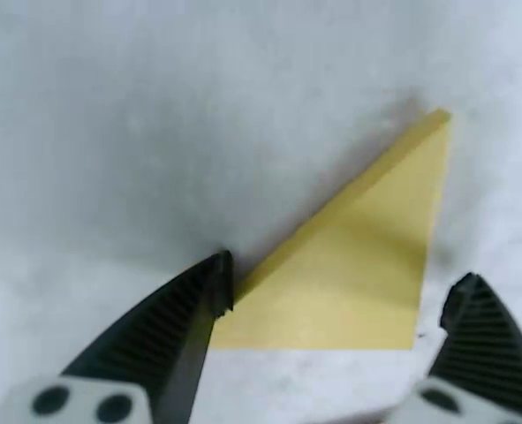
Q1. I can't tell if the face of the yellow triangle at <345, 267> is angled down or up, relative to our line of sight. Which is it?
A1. down

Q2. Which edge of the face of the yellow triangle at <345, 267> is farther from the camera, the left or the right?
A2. right

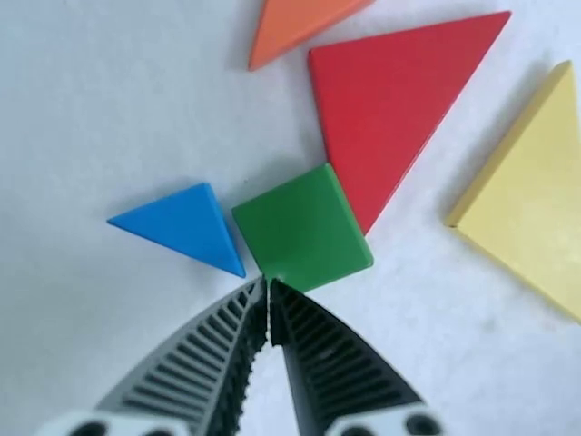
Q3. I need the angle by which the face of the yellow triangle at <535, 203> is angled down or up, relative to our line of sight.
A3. down by 10°

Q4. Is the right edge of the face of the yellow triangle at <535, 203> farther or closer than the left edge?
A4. farther

